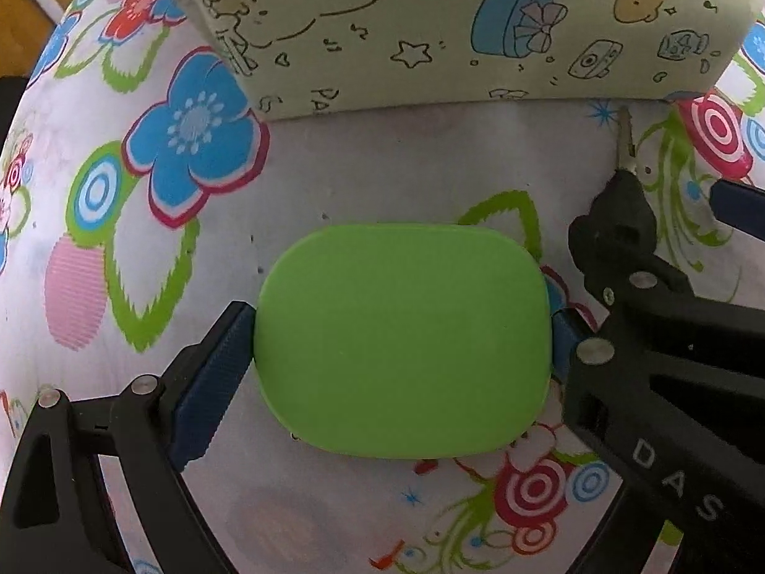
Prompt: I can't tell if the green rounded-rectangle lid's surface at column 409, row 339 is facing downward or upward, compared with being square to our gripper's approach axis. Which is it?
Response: up

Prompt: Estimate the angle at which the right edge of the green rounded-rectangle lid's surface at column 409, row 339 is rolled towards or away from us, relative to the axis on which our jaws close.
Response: towards by 1°

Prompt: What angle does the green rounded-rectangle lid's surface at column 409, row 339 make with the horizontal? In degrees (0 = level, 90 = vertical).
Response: 3°

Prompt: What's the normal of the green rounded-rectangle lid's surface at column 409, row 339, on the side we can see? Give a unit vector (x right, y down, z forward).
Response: [-0.05, -0.14, -0.99]

